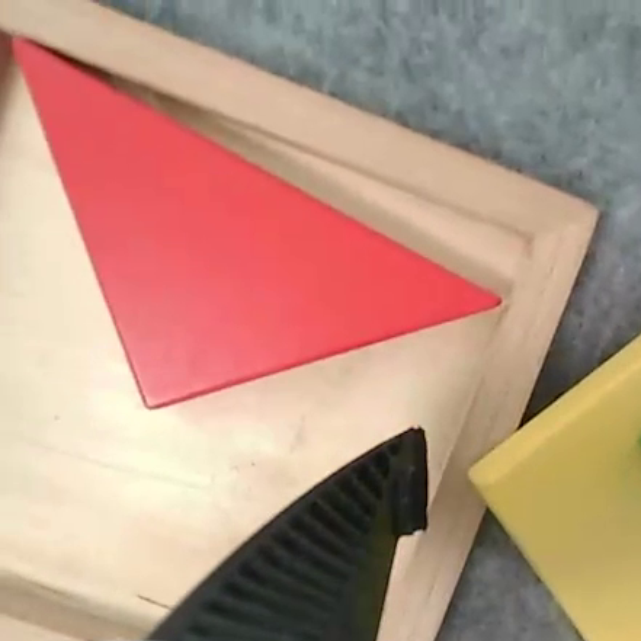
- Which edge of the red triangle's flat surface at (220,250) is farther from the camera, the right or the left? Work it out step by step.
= Normal (right, down, forward): (-0.21, 0.08, -0.97)
Result: left
